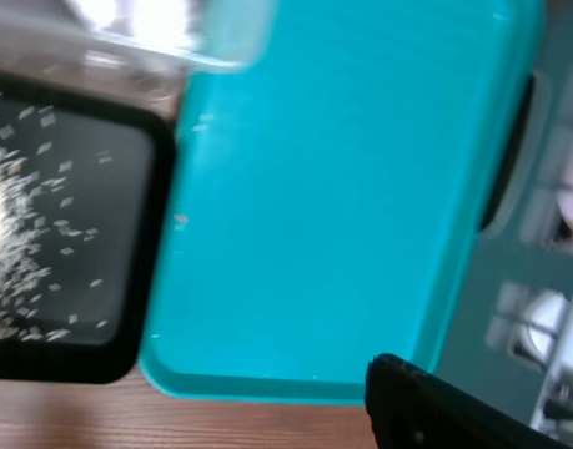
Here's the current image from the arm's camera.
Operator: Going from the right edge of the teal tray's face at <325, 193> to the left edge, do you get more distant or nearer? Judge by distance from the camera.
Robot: nearer
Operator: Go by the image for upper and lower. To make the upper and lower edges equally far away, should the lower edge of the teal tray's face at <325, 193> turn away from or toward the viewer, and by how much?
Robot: turn it 7° toward the viewer
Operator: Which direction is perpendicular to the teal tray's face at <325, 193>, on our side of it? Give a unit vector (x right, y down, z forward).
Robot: [0.51, 0.16, -0.84]
